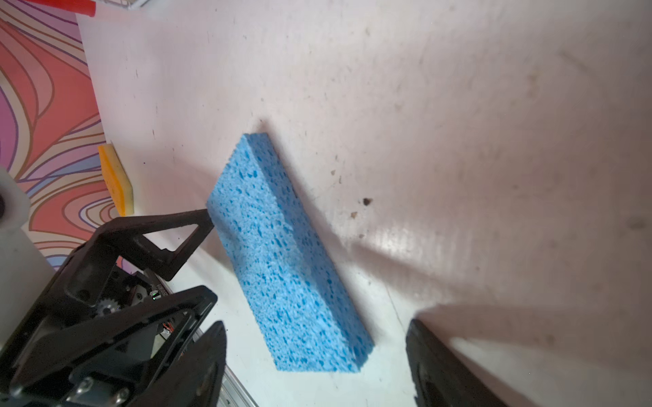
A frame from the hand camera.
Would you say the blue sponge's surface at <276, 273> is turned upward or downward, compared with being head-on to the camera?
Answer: Downward
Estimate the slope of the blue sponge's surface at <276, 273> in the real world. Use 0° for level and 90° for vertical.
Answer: 1 degree
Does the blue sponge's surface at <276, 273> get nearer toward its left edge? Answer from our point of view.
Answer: No
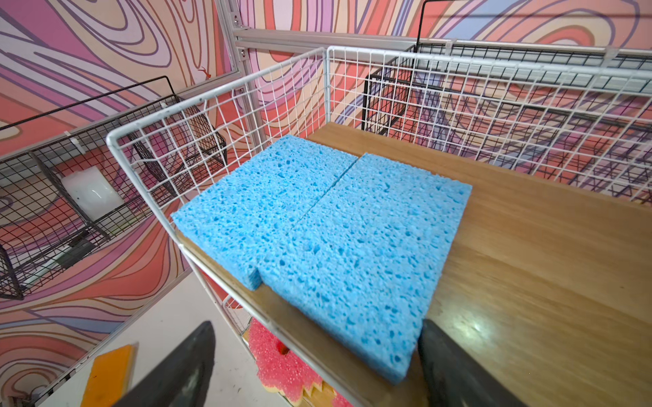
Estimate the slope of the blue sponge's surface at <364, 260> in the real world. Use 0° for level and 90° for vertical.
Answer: 1 degree
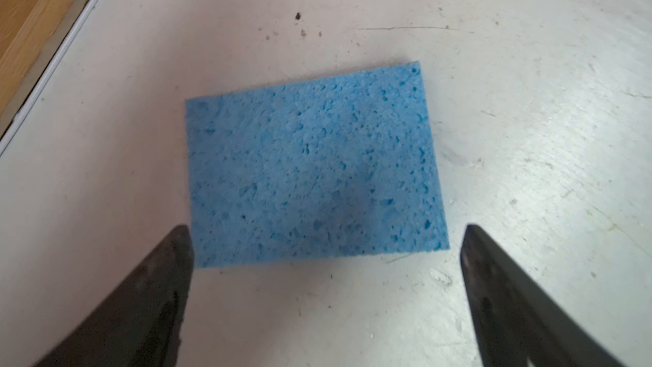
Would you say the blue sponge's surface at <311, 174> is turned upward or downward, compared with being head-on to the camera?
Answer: Downward
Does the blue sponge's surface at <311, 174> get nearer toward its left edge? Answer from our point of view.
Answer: No
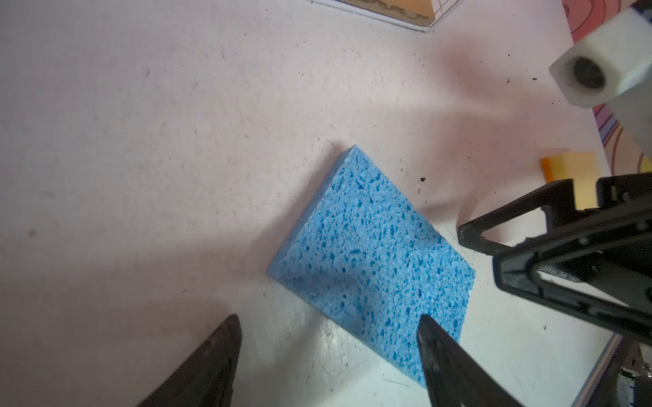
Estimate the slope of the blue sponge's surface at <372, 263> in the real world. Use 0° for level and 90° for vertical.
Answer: 0 degrees
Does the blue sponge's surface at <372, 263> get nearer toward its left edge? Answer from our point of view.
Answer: Yes
